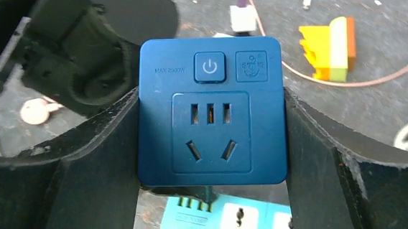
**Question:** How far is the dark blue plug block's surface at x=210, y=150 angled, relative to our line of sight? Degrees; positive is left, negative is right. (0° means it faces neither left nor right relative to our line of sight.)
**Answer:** 2

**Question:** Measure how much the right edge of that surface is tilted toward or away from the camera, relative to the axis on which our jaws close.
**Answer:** toward by 1 degree

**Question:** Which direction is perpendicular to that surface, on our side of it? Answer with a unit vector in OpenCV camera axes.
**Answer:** [-0.06, 0.03, -1.00]

